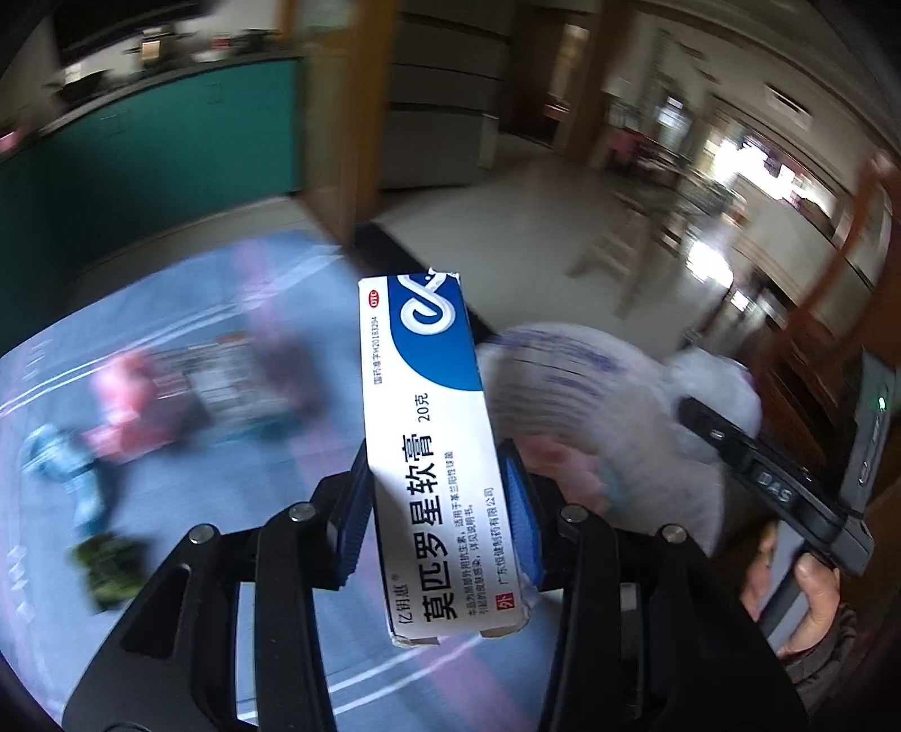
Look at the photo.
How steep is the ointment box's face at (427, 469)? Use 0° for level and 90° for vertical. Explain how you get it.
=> Normal (right, down, forward): x=0.04, y=-0.45, z=-0.89
Up: x=0.18, y=-0.65, z=-0.73
Result: 17°
